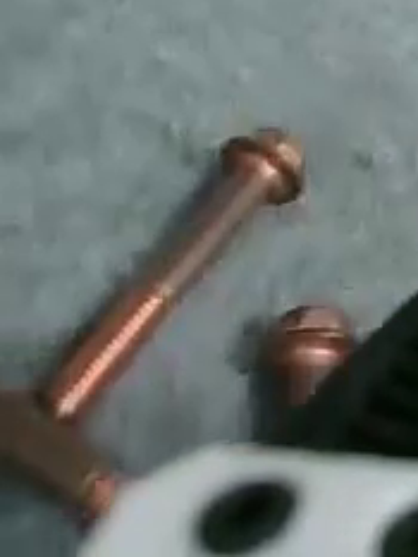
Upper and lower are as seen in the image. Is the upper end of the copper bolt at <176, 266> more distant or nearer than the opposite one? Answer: more distant
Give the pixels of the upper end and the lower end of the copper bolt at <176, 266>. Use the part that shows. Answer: <288, 135> and <52, 414>
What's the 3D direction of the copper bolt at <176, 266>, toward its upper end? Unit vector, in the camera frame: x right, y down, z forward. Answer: [0.53, -0.73, 0.44]
